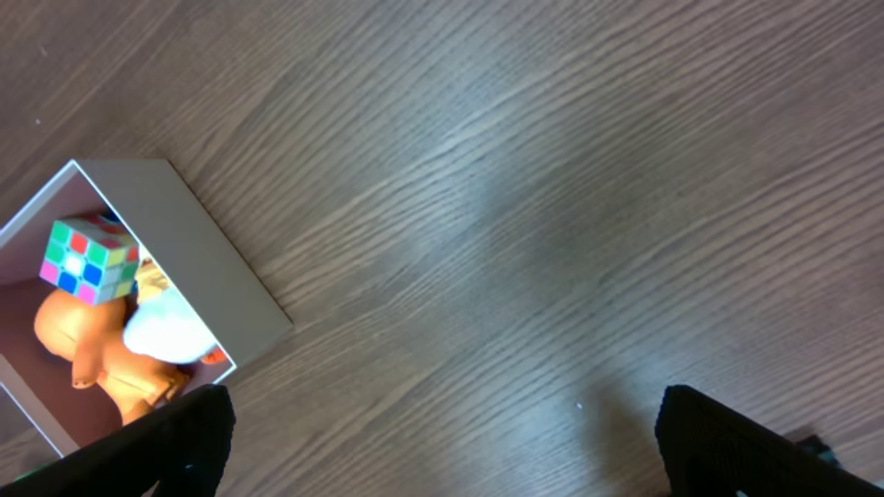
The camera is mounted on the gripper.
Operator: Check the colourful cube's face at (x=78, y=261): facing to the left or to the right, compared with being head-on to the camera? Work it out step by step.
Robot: Normal (right, down, forward): x=-0.13, y=0.17, z=-0.98
Result: To the left
